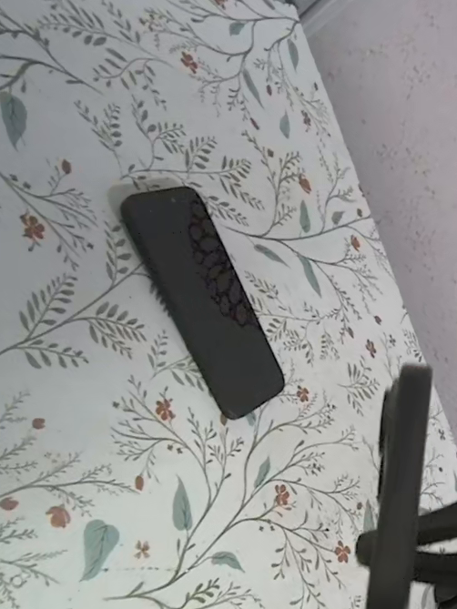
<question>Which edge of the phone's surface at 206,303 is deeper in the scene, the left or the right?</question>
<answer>right</answer>
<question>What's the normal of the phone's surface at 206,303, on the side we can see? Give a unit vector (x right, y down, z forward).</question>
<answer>(0.66, -0.36, -0.65)</answer>
